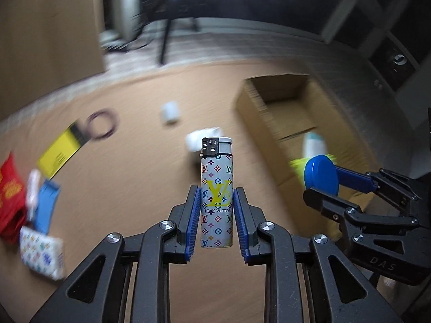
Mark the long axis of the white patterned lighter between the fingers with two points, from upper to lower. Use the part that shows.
<218, 136> and <217, 248>
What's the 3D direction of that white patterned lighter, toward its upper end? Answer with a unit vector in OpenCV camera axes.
(0.01, -0.99, 0.12)
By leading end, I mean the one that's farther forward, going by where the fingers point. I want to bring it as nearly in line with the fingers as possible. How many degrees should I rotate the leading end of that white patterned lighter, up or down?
Turn it down by 62 degrees.
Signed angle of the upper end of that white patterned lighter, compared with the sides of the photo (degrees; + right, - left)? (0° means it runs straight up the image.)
1
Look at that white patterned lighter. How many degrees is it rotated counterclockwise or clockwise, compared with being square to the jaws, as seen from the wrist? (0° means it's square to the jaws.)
0 degrees.
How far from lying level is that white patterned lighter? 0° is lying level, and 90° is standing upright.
15 degrees.
